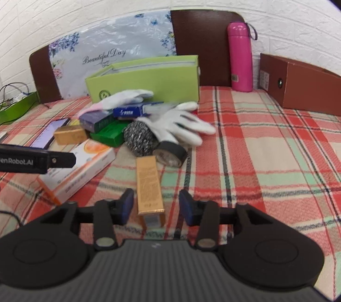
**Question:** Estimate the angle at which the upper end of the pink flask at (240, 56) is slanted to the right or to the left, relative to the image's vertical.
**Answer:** 5 degrees to the left

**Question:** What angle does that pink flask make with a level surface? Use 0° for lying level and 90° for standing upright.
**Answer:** 82 degrees

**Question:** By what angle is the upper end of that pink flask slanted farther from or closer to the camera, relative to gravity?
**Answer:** 6 degrees farther from the camera

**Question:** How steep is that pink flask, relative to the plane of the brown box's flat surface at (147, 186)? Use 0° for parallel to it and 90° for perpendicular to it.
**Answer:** 84 degrees

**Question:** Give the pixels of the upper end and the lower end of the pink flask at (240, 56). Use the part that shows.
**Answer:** (236, 21) and (242, 91)

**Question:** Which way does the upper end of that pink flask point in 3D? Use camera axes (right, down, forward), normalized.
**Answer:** x=-0.12, y=-0.85, z=-0.52

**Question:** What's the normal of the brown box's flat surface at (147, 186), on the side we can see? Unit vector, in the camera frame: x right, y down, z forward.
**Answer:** x=-0.06, y=-0.80, z=-0.59

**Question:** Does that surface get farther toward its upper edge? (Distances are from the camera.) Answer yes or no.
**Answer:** Yes

